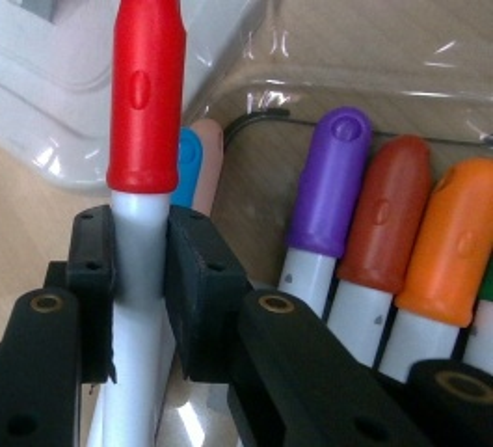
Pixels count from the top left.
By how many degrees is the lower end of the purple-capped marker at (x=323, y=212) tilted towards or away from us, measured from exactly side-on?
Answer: towards by 6°
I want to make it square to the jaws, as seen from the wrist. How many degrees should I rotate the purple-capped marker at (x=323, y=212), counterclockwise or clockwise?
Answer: turn it CCW by 13°
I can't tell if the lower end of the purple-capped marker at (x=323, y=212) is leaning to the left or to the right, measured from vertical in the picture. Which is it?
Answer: left
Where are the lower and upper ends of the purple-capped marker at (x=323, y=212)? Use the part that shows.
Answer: (x=297, y=309) and (x=350, y=108)
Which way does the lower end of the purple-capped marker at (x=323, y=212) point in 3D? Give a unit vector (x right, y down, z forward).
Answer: (-0.24, 0.97, -0.03)
